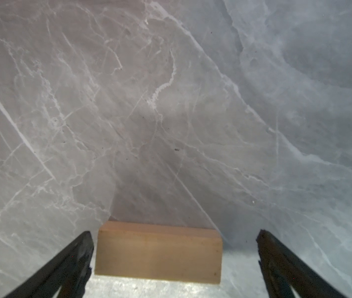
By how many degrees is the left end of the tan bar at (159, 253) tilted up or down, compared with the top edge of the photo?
4 deg up
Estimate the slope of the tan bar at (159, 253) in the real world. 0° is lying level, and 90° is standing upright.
0 deg
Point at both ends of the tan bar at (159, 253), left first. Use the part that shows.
(94, 249) and (223, 258)
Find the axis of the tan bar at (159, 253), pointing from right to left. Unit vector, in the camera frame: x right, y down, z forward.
x=-1.00, y=-0.07, z=-0.01
